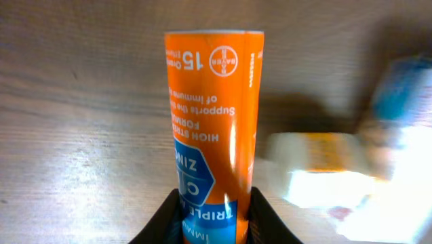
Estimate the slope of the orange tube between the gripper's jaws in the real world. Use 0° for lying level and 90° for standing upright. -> 7°
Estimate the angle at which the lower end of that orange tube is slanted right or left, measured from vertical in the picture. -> 0°
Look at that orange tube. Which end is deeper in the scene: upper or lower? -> the lower end
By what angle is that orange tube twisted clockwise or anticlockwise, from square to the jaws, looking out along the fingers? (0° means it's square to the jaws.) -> anticlockwise by 1°
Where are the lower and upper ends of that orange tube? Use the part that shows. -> (214, 243) and (213, 30)
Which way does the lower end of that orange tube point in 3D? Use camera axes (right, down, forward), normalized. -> [0.00, 0.95, 0.32]
